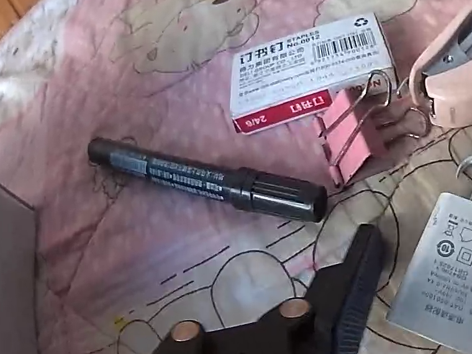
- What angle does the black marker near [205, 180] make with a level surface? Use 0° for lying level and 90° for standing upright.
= 1°
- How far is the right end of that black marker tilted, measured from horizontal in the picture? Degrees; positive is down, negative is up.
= 15
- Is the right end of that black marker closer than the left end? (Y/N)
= Y
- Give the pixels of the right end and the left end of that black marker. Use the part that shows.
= [327, 207] and [87, 145]
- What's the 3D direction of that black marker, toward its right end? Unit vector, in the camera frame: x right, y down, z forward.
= [0.82, 0.16, -0.55]
